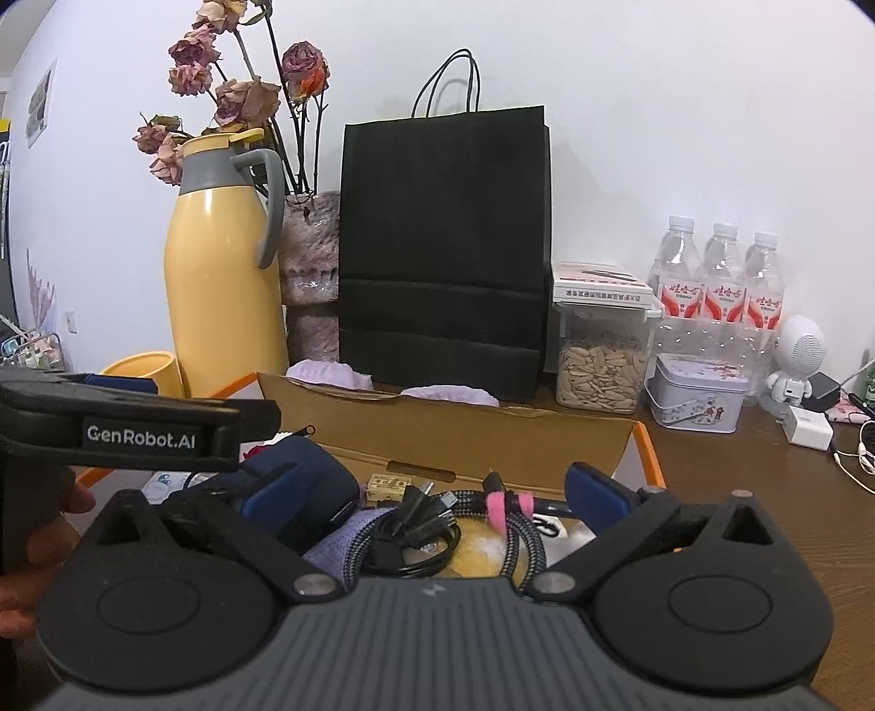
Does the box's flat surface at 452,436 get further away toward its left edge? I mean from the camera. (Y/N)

Y

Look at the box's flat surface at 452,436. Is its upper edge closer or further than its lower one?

closer

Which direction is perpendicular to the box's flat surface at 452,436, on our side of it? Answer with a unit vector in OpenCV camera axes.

x=-0.30, y=0.33, z=-0.89

